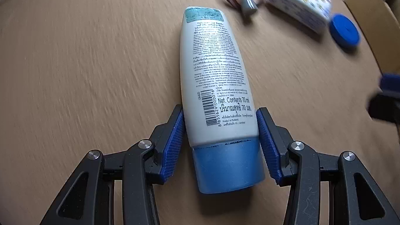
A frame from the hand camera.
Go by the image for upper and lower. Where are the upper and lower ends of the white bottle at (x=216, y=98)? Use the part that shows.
(x=201, y=5) and (x=234, y=190)
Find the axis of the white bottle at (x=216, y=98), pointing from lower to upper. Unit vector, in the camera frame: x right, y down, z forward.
(-0.13, -0.96, 0.25)
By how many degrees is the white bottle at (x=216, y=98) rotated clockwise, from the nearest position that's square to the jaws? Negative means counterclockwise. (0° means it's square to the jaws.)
-14
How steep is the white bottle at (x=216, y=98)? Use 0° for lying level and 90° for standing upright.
3°
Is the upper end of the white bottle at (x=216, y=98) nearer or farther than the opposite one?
farther
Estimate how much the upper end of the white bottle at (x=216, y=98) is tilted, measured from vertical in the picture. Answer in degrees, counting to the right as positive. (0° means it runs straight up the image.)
-10
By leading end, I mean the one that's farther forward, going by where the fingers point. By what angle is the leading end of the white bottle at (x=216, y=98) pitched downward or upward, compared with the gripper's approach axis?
45° up
